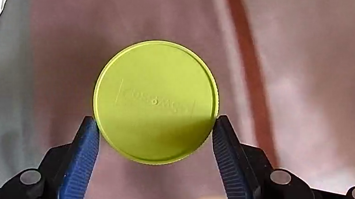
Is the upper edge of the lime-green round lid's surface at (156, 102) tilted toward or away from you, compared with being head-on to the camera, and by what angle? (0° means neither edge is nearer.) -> Away by 6 degrees
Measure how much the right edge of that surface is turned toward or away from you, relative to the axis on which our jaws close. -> Toward by 3 degrees
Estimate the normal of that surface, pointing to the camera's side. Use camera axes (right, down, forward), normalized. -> (0.03, -0.11, -0.99)
